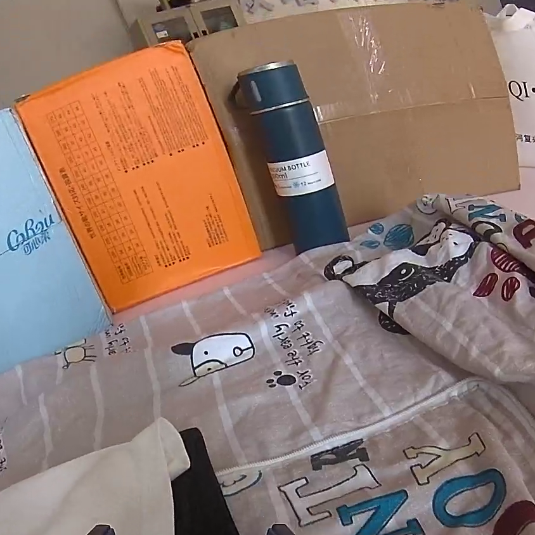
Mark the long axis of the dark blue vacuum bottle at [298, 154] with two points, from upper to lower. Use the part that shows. [267, 63] and [323, 247]
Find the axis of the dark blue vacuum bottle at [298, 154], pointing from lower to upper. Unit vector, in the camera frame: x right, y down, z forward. x=-0.26, y=-0.89, z=-0.37
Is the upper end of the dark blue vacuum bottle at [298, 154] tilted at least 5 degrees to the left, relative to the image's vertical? yes
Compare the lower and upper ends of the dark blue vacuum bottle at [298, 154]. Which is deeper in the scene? the lower end
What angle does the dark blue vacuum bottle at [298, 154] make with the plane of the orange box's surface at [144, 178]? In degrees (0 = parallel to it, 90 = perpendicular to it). 3 degrees
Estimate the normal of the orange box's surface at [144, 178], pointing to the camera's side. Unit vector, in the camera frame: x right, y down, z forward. x=0.26, y=0.26, z=-0.93
